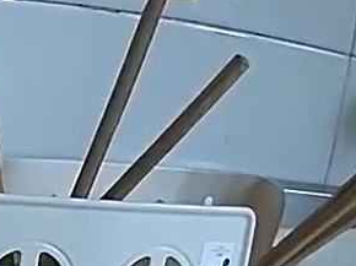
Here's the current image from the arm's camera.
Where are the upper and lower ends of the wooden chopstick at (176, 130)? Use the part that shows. (245, 58) and (107, 204)
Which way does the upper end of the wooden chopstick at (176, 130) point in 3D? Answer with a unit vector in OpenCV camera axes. x=0.67, y=-0.71, z=-0.20
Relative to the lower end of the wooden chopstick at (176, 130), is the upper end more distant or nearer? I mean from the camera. nearer
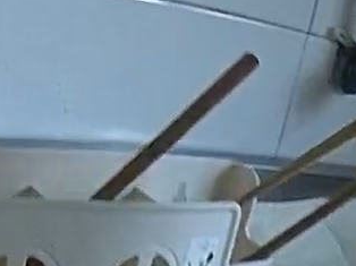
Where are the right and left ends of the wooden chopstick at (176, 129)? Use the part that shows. (255, 56) and (97, 203)
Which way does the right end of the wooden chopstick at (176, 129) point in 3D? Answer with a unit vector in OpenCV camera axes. x=0.72, y=-0.68, z=-0.15
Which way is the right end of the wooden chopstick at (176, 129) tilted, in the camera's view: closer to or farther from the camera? closer
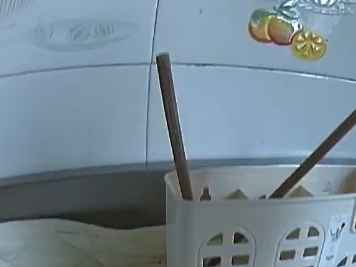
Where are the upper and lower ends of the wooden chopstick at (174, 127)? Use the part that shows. (161, 53) and (188, 200)
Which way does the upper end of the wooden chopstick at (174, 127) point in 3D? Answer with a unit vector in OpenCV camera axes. x=-0.17, y=-0.86, z=-0.48
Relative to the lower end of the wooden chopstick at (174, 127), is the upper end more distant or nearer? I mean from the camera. nearer
